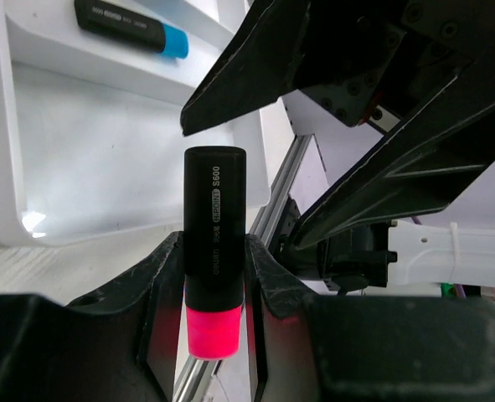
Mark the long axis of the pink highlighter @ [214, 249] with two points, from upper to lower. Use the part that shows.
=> [214, 146] and [215, 359]
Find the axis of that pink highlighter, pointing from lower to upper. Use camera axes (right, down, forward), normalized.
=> (0.03, -0.94, -0.33)
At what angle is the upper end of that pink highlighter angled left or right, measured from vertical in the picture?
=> 0°
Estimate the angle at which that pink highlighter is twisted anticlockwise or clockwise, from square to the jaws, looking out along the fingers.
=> Clockwise by 1°
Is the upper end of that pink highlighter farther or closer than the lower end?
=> Closer
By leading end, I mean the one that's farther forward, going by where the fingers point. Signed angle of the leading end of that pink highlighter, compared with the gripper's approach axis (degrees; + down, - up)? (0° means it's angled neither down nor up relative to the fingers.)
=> -59
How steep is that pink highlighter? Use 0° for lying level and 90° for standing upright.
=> 15°
